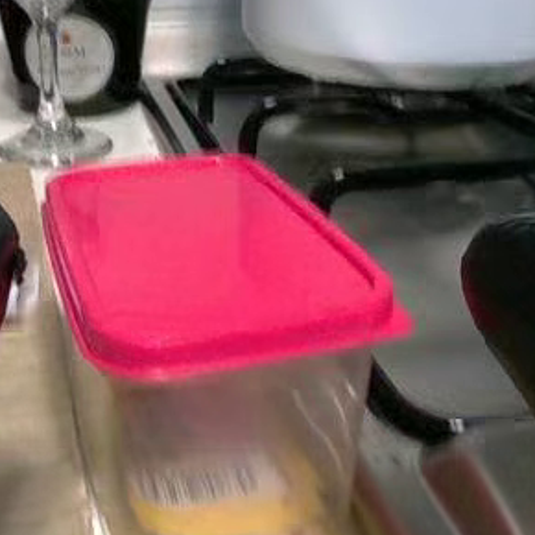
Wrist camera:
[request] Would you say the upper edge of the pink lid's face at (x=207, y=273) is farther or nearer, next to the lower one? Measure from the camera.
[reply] farther
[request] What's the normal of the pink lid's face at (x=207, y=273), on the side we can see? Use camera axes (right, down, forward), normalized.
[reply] (0.04, -0.88, -0.48)
